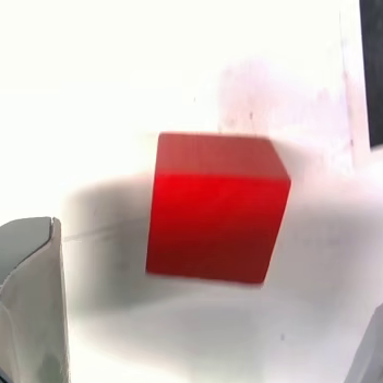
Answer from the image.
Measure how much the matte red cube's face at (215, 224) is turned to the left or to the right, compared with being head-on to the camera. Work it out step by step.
Normal (right, down, forward): [0.04, 0.42, -0.91]
Result: Right by 5°
